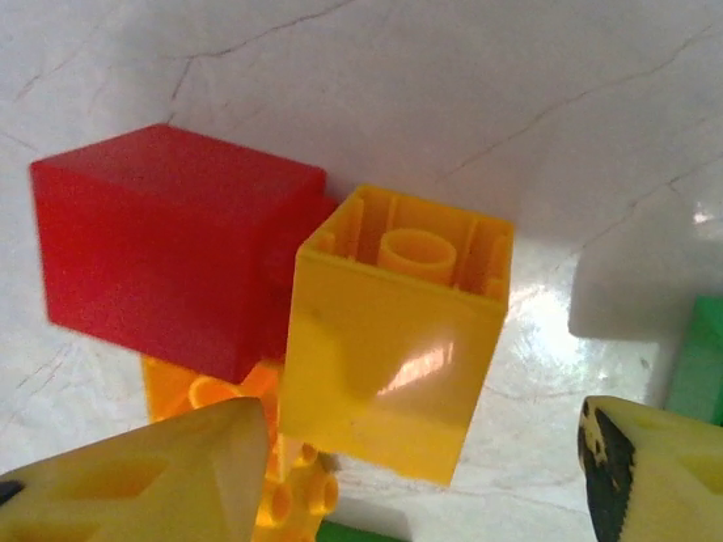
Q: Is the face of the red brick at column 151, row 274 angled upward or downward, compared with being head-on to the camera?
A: Down.
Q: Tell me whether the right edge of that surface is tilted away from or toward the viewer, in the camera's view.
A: Toward.
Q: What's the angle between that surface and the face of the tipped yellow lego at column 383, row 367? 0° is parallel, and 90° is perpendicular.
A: 2 degrees.
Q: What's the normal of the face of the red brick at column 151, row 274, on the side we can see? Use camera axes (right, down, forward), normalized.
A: [-0.27, 0.45, -0.85]
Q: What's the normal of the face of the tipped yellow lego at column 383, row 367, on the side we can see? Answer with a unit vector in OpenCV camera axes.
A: [-0.27, 0.48, -0.84]
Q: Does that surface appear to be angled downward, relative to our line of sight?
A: Yes.
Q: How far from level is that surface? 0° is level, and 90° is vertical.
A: 2 degrees.
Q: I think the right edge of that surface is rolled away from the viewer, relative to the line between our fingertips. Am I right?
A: No.
